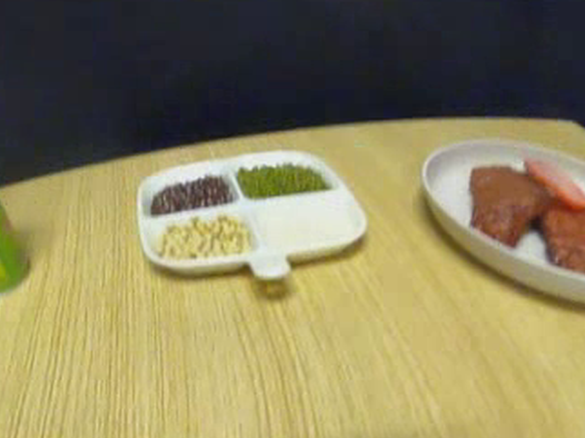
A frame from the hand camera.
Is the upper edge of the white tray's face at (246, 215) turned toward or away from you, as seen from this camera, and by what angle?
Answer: Away from me by 59°.
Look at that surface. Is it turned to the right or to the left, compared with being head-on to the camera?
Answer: To the left.
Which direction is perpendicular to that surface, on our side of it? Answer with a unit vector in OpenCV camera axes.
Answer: x=-0.11, y=-0.85, z=-0.51
